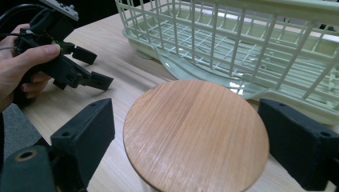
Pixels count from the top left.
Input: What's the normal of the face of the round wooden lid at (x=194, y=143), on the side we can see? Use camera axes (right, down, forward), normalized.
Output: x=0.00, y=-0.72, z=-0.70
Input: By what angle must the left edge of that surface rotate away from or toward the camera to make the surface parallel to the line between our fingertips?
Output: Turn it toward the camera by 1°
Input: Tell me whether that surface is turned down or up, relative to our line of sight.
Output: Up
